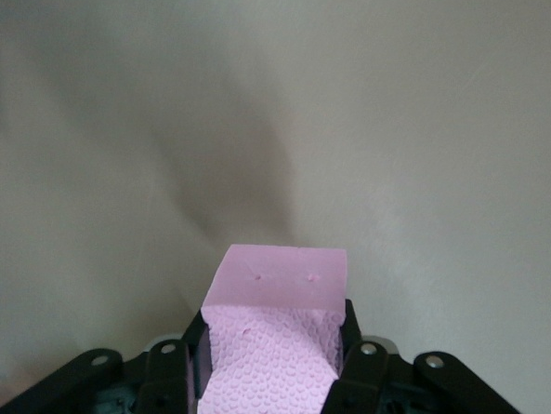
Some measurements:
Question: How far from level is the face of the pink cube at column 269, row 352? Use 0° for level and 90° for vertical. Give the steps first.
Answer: Normal (right, down, forward): (-0.06, 0.32, -0.95)
Up: (-0.03, 0.30, -0.95)
Result: 2°

